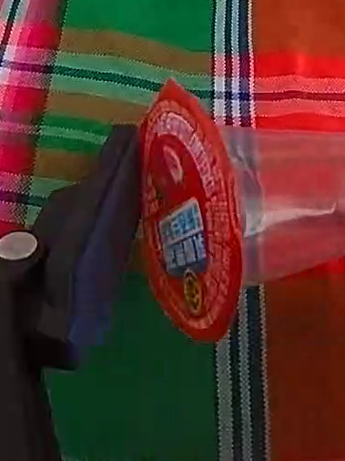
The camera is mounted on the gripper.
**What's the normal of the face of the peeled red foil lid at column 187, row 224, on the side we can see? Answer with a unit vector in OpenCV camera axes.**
x=-0.86, y=0.10, z=-0.50

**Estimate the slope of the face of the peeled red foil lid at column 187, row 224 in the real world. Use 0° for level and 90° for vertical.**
67 deg

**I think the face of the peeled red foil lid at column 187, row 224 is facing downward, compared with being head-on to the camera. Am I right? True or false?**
True

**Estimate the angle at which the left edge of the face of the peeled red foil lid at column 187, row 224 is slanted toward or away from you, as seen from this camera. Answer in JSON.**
{"direction": "away", "degrees": 59}

